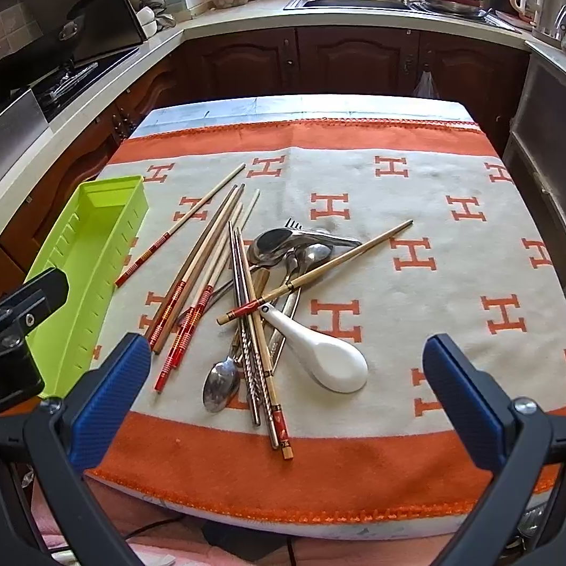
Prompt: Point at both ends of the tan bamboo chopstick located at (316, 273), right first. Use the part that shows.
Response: (413, 220) and (217, 322)

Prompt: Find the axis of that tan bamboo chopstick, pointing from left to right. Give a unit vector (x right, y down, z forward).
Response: (0.86, -0.43, 0.27)

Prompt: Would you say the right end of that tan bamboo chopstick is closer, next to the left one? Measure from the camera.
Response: No.

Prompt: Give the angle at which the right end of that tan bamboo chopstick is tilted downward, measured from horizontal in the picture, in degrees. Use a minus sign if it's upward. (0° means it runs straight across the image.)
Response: -28

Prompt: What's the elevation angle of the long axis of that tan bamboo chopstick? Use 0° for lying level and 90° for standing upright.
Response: 5 degrees.

